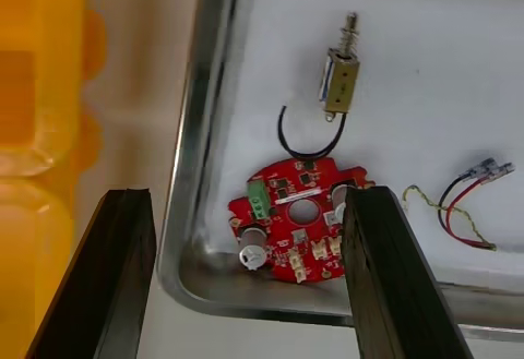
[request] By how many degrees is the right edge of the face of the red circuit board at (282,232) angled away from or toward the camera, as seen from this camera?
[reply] 3° away from the camera
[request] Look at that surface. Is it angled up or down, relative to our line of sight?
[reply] down
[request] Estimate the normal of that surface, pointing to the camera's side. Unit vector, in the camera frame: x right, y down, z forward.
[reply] [0.00, 0.60, -0.80]
